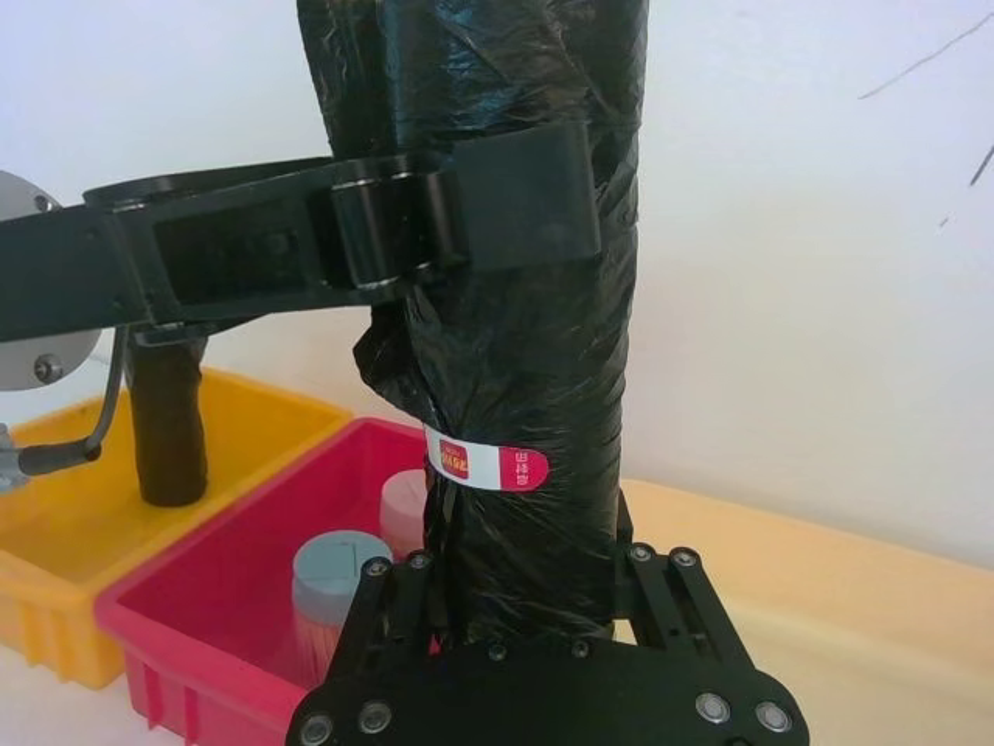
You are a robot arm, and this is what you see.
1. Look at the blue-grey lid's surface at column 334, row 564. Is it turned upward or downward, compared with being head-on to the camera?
Upward
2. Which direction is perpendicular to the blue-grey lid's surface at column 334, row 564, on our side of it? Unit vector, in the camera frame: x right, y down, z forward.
(0.11, -0.91, -0.41)
